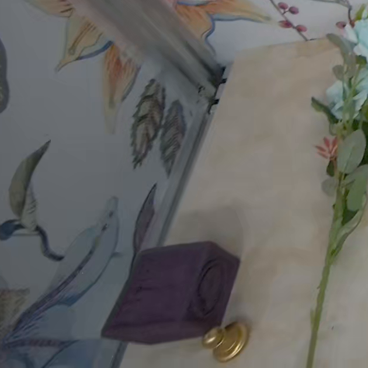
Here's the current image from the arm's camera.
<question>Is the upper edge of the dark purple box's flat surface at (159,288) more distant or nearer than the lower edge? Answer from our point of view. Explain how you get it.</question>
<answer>Normal (right, down, forward): (-0.49, -0.42, -0.76)
Result: more distant</answer>
